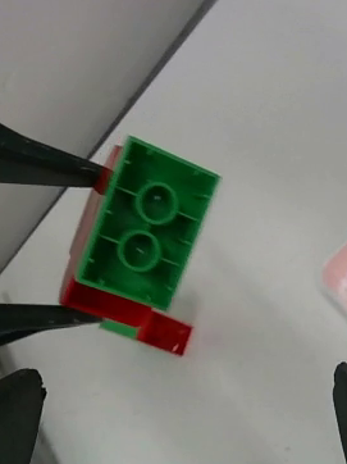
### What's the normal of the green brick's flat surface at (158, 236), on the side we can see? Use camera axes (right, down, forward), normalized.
(0.20, 0.07, -0.98)

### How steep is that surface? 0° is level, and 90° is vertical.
58°

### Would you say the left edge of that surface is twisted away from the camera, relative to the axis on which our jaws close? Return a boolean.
false

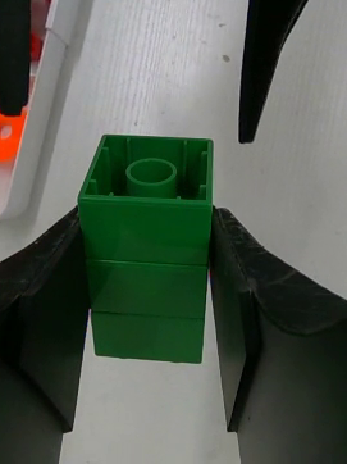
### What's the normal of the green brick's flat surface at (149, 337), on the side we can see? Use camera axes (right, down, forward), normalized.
(-0.06, 0.64, -0.76)

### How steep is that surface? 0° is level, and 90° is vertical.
37°

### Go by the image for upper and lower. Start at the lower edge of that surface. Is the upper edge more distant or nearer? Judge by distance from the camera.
nearer

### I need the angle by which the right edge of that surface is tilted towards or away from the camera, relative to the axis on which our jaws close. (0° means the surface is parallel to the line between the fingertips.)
4° towards the camera

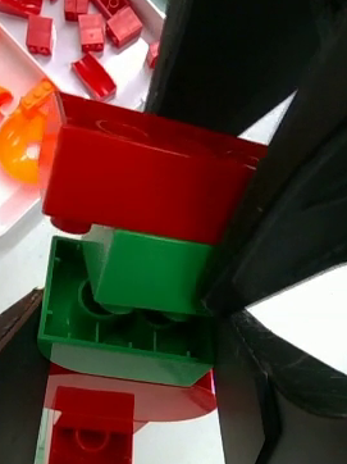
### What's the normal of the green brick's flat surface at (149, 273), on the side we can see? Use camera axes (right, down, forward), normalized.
(0.14, 0.50, -0.85)

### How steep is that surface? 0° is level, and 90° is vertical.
29°

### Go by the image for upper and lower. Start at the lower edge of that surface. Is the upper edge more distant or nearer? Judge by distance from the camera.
nearer

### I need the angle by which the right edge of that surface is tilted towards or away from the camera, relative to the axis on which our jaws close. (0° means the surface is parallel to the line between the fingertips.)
6° away from the camera

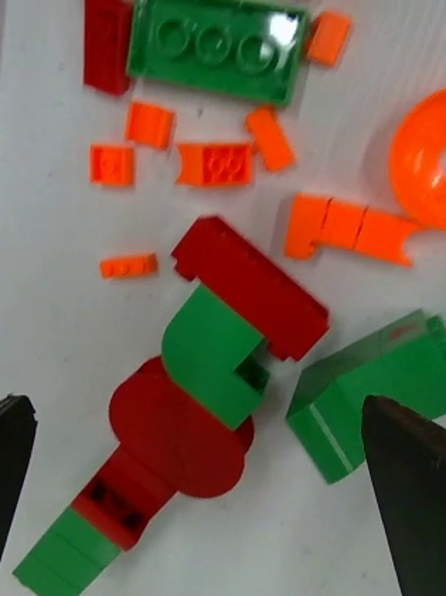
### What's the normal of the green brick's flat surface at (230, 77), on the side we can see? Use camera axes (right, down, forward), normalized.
(-0.28, 0.21, -0.94)

